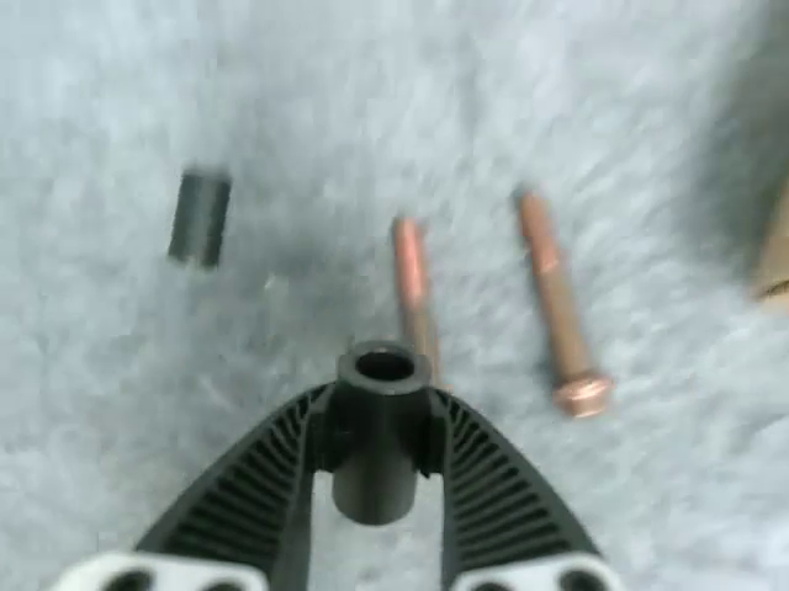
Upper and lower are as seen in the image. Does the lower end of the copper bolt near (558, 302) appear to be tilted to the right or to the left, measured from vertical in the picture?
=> to the right
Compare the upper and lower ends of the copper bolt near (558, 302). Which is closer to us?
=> the lower end
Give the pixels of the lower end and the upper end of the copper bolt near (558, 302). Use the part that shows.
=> (589, 415) and (528, 193)
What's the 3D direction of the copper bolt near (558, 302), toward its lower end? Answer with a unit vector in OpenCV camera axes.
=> x=0.17, y=0.94, z=-0.31
